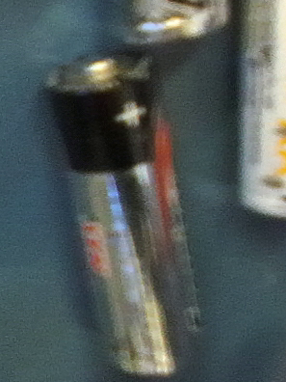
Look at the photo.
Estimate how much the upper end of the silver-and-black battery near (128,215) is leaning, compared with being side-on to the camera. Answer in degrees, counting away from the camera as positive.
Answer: -30
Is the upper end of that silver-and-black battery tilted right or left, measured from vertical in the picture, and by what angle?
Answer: 10° left
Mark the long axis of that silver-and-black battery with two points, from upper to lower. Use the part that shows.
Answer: (101,56) and (155,376)
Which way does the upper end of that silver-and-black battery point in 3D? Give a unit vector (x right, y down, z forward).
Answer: [-0.14, -0.87, -0.48]
